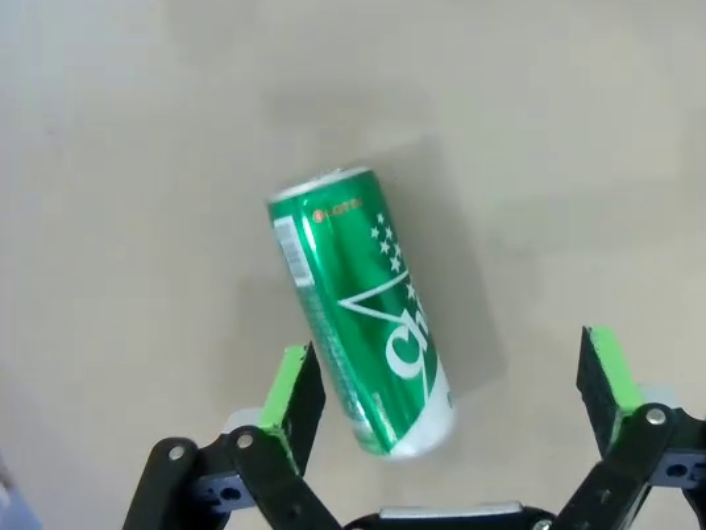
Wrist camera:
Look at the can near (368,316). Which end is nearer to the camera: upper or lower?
The upper end
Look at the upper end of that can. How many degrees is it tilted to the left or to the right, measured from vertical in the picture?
To the left by 19 deg
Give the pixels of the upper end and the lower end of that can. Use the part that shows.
(321,175) and (419,455)
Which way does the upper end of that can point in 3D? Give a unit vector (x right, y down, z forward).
(-0.31, -0.94, -0.15)
